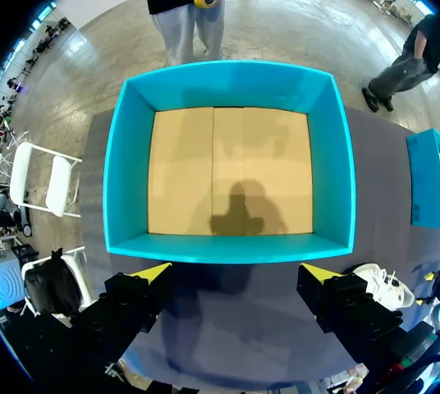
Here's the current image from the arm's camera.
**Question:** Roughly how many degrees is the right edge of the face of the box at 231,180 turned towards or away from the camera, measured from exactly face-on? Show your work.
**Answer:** Normal (right, down, forward): (-0.09, -0.03, -1.00)
Result: 1° towards the camera.

